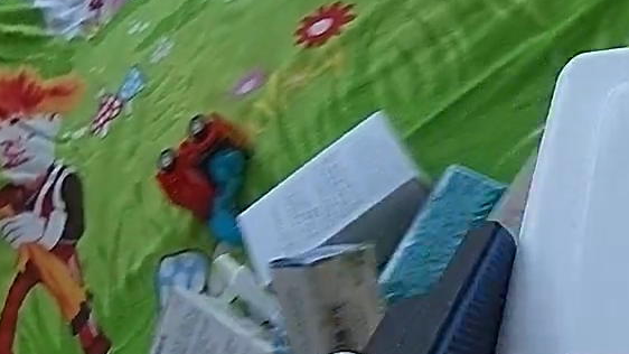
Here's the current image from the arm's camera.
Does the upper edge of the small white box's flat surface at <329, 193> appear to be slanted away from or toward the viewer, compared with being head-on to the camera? away from the viewer
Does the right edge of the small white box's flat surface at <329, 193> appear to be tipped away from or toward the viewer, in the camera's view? toward the viewer
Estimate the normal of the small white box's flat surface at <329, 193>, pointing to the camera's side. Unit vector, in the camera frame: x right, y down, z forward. x=-0.53, y=-0.43, z=-0.73
